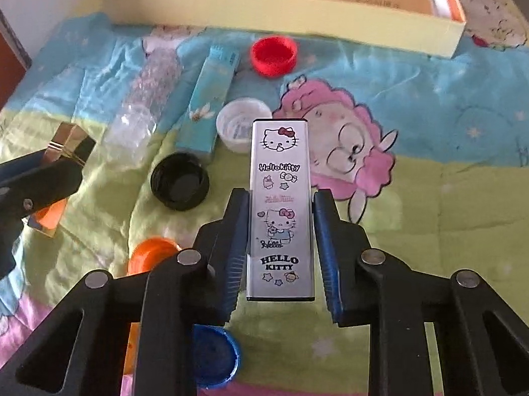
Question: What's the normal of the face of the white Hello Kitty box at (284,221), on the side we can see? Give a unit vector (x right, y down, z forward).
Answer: x=-0.09, y=-0.34, z=-0.94

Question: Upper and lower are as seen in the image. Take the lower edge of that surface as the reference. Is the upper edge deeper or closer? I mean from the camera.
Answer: deeper

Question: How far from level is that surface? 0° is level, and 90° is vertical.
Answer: 2 degrees

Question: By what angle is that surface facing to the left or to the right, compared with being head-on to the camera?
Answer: left by 2 degrees

